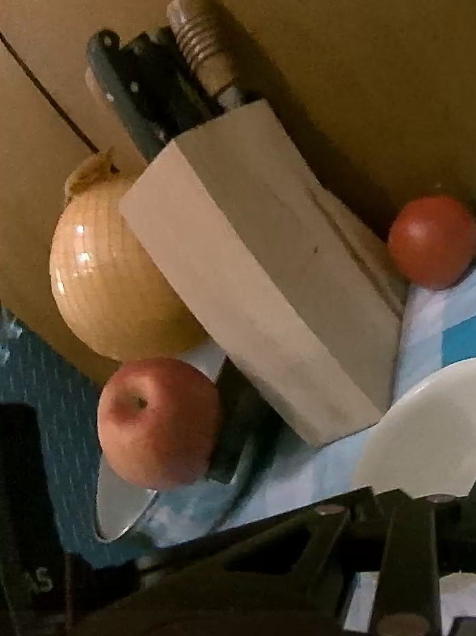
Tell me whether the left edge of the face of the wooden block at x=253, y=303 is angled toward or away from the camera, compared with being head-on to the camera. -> away from the camera
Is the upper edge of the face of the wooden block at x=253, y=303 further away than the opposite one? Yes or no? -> no
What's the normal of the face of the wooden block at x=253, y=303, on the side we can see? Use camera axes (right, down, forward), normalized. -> x=-0.44, y=0.53, z=-0.72
